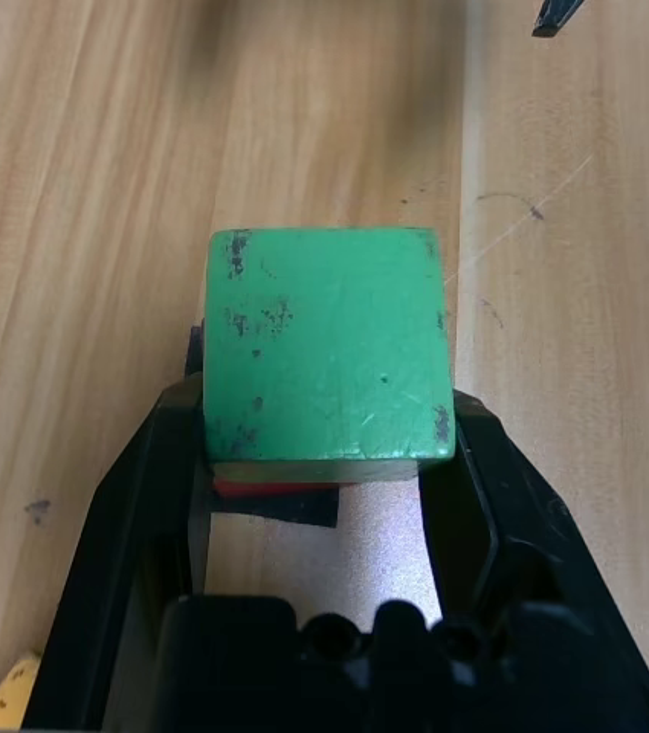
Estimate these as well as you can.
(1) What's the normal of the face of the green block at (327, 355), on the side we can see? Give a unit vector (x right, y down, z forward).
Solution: [0.07, -0.27, -0.96]
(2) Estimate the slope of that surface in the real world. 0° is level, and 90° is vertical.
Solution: 3 deg
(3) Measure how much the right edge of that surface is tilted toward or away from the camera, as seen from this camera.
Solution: 4 deg away
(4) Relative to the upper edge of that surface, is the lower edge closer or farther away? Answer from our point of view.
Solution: closer
